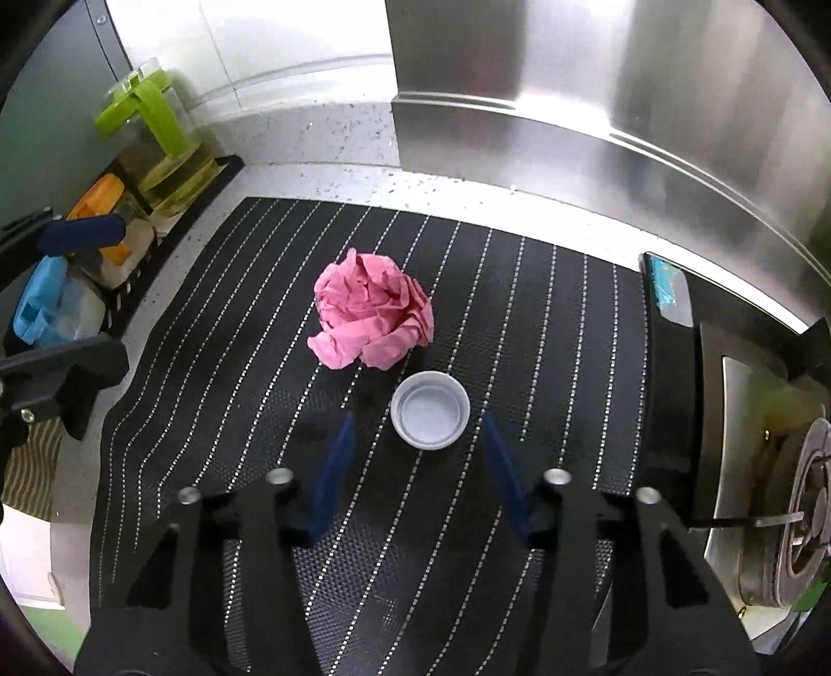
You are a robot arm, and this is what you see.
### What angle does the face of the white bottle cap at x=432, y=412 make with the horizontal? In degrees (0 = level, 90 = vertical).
8 degrees

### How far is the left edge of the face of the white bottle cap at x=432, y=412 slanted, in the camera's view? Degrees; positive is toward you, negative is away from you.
-4

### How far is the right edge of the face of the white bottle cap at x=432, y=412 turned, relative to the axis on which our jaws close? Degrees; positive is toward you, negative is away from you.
7

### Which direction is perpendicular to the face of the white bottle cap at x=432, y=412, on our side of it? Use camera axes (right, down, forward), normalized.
x=-0.13, y=-0.31, z=-0.94

